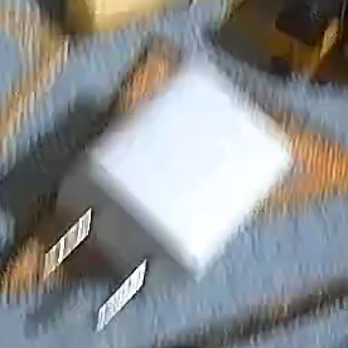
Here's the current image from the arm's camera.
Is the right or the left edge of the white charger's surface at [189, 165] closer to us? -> The left edge.
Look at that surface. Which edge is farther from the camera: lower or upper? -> The upper edge.
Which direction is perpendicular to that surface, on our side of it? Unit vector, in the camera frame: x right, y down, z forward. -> x=0.31, y=-0.27, z=-0.91
